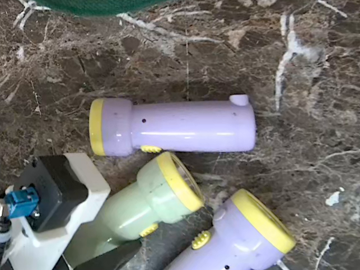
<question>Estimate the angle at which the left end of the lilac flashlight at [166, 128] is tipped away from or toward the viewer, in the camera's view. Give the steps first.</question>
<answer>Ends: left [89, 128]; right [255, 127]
Axis, right to left (right, down, forward): x=-1.00, y=0.02, z=-0.04
Result: 1 degree toward</answer>
